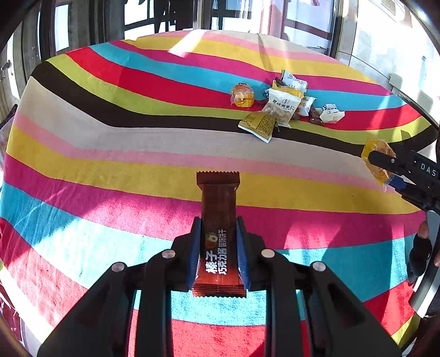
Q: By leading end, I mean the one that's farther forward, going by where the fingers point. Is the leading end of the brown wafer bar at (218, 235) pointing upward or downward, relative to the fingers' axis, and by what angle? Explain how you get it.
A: Ends: upper (219, 171); lower (217, 298)
Axis, lower to upper (right, down, forward): (0.01, -0.81, 0.58)
Fingers: (-0.01, -0.25, 0.97)
Result: 40 degrees upward
